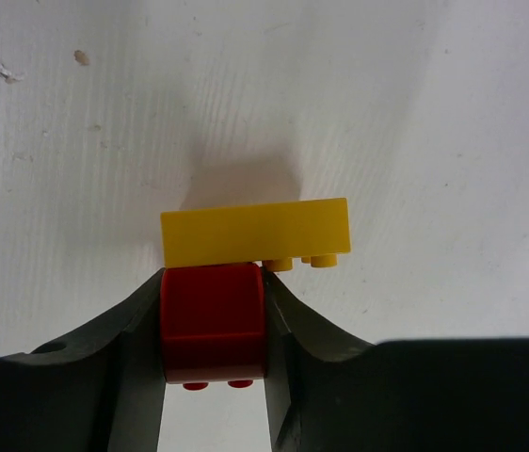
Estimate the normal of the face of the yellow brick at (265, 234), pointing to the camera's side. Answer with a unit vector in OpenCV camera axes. (0.19, 0.08, -0.98)
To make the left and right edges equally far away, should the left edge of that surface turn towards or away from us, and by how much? turn it away from us by 11 deg
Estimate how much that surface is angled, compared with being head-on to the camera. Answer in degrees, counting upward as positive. -6
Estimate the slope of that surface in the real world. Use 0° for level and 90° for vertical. 20 deg
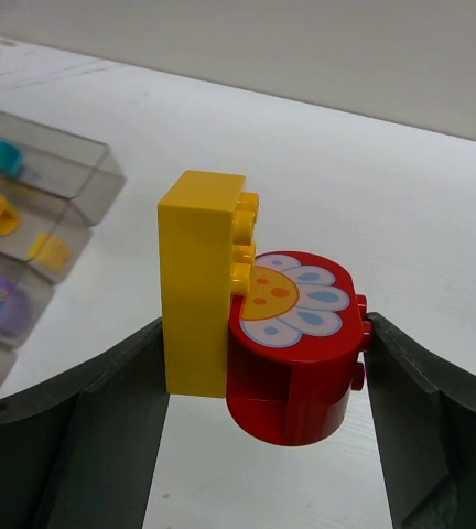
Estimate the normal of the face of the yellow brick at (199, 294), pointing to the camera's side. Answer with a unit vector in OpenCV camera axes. (-0.11, 0.40, -0.91)
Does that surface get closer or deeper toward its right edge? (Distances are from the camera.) closer
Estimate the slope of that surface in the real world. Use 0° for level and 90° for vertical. 48 deg
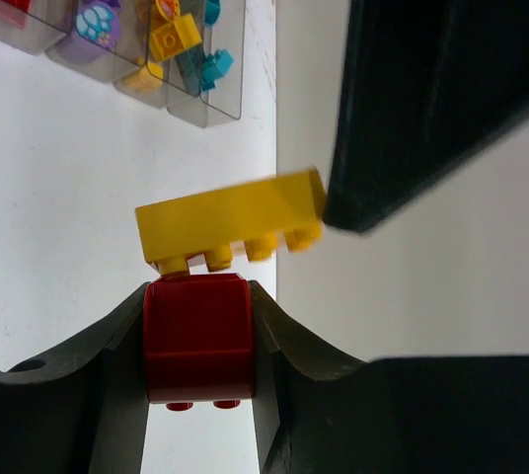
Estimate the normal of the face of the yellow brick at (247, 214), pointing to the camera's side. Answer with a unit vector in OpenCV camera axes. (0.15, -0.09, -0.98)
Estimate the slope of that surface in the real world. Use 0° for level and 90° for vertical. 47 deg
